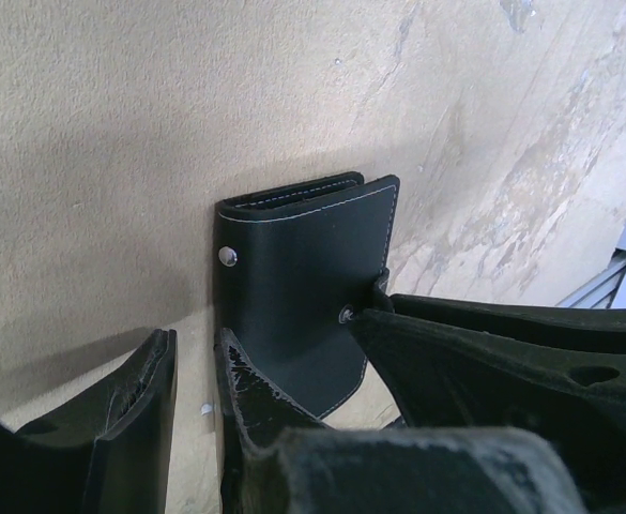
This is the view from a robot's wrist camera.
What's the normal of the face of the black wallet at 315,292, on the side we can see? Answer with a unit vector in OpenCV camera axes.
(0.70, 0.36, -0.62)
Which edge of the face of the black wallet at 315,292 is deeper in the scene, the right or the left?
right
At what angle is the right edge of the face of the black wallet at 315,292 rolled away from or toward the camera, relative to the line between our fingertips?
away by 34°
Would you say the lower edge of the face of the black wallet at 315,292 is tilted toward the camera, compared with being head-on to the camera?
no
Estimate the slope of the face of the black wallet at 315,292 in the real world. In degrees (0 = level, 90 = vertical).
1°
